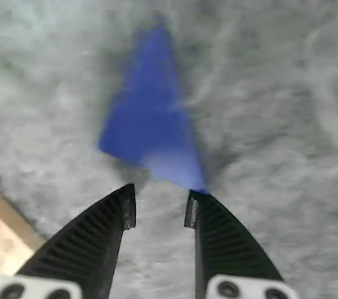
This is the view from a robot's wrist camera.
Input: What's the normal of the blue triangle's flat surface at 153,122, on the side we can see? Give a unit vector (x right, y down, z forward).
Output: [0.02, 0.48, -0.87]
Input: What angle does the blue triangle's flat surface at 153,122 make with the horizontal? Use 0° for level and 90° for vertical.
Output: 0 degrees
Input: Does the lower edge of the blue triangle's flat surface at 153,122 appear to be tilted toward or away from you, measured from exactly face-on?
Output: away
